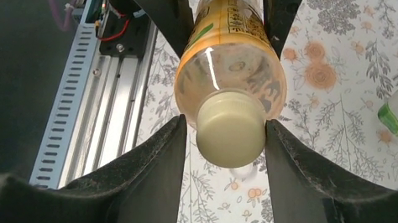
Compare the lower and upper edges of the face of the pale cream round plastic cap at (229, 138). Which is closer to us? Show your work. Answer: Normal (right, down, forward): (-0.06, 0.41, -0.91)
Result: the upper edge
